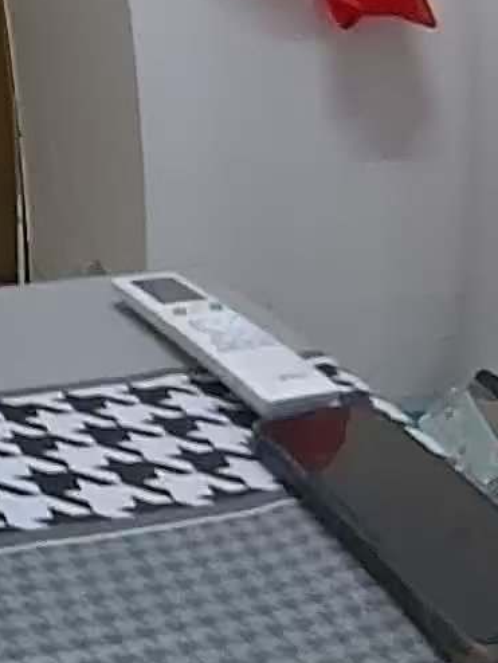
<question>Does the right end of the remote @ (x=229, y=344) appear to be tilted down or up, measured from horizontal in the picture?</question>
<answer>down</answer>
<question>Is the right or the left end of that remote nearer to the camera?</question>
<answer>the right end</answer>
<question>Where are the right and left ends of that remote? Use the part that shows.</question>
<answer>(x=335, y=421) and (x=118, y=273)</answer>
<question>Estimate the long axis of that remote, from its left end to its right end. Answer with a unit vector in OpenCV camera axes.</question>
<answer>(0.59, 0.34, -0.74)</answer>
